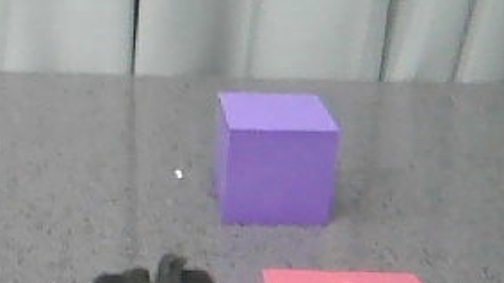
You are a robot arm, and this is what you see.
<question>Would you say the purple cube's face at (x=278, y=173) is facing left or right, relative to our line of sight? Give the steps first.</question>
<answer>Normal (right, down, forward): (0.12, 0.40, -0.91)
Result: right</answer>
